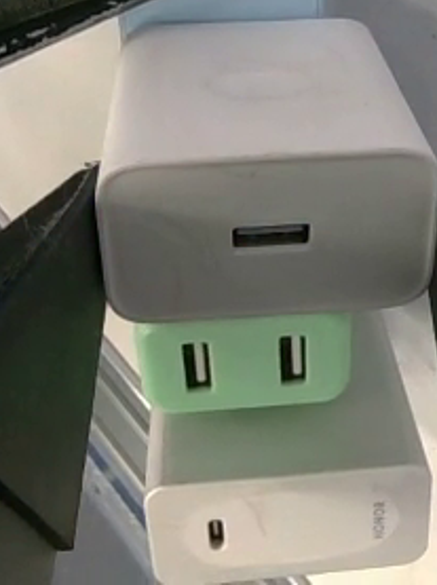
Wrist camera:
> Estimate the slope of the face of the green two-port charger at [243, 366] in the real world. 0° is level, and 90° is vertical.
45 degrees
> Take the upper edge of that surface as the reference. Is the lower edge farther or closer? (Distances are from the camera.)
farther
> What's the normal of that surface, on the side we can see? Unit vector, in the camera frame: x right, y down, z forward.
[-0.01, 0.58, -0.82]
